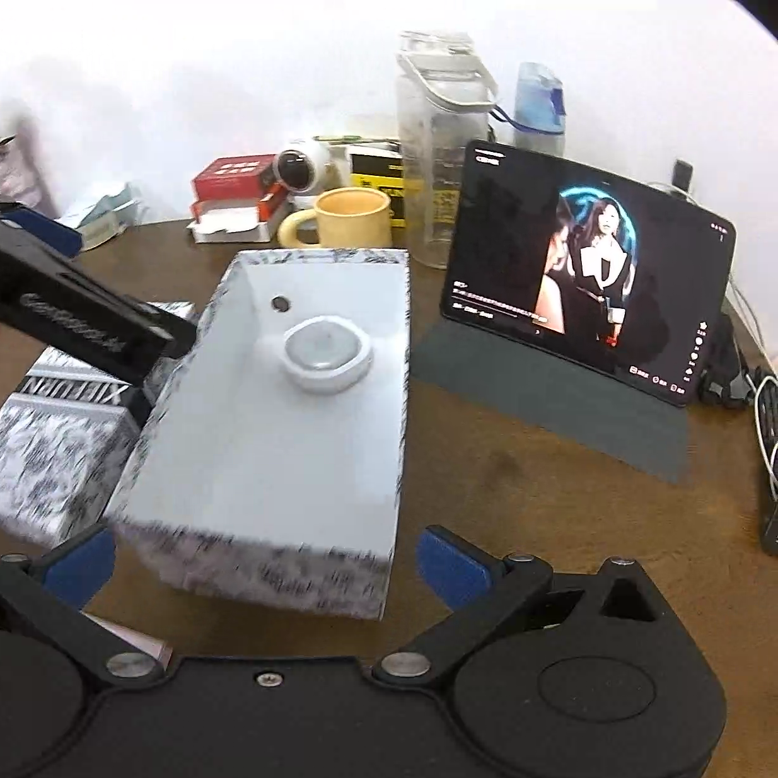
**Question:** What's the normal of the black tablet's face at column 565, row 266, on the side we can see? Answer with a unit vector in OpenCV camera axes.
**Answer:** x=-0.40, y=0.30, z=-0.87

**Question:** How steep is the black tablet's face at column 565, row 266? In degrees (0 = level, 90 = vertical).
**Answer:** 66 deg

